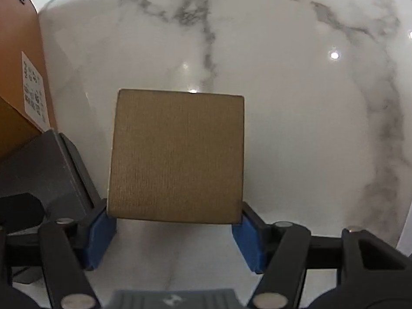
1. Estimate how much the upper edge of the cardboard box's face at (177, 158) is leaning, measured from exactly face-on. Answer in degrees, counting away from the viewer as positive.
6
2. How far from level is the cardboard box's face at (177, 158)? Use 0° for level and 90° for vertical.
23°
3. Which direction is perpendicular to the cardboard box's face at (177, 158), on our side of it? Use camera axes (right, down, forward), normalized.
(0.05, -0.12, -0.99)
